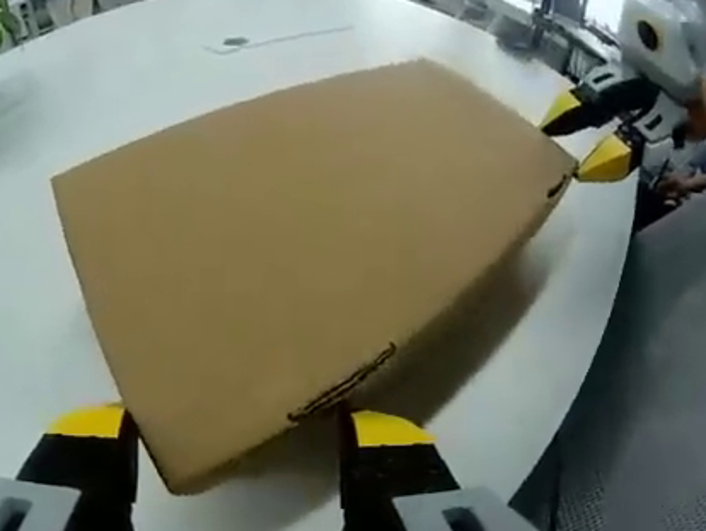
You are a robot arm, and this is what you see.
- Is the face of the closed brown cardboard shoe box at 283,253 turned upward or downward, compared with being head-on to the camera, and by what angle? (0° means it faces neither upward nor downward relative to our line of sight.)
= 36 degrees up
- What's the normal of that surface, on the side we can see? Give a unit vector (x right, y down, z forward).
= x=0.19, y=-0.57, z=-0.80
